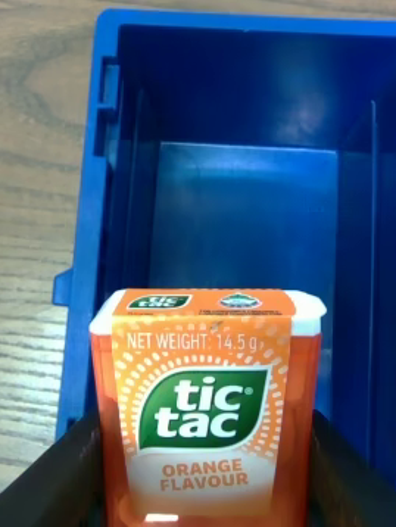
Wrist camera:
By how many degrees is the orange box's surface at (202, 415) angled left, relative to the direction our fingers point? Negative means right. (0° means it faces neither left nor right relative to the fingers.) -2
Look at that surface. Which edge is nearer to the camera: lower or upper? Upper
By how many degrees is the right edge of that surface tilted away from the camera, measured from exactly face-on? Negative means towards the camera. -2
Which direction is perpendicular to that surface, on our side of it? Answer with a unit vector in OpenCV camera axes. (-0.04, 0.24, -0.97)
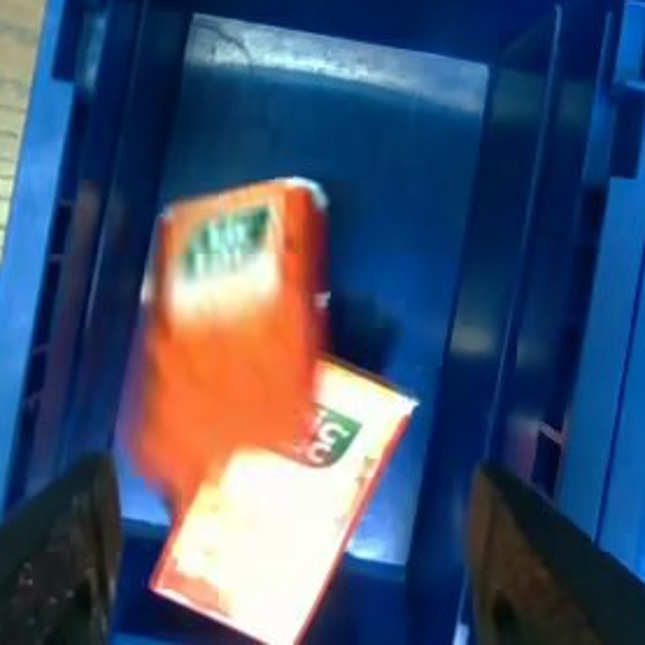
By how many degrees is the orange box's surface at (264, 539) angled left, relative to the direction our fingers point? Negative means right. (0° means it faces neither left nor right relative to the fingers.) 3
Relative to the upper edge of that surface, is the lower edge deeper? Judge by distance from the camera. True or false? True
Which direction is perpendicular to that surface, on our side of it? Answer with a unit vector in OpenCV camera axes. (-0.06, 0.16, -0.99)
